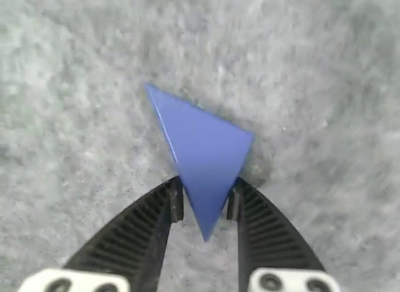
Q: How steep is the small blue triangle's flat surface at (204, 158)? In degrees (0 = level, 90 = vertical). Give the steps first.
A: Normal (right, down, forward): x=0.13, y=0.22, z=-0.97
Up: x=0.09, y=0.34, z=-0.94
Result: 7 degrees
